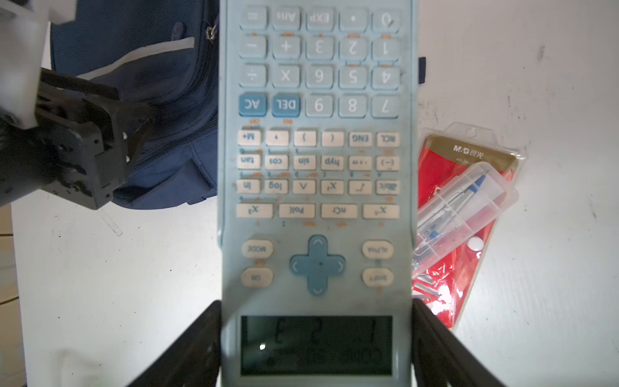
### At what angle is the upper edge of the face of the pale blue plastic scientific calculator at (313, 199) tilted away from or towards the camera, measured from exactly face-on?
0°

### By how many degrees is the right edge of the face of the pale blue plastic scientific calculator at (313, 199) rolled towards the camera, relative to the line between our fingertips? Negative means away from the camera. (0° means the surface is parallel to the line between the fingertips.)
0

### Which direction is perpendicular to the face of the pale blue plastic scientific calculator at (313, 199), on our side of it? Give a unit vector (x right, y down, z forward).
x=-0.02, y=-0.02, z=-1.00

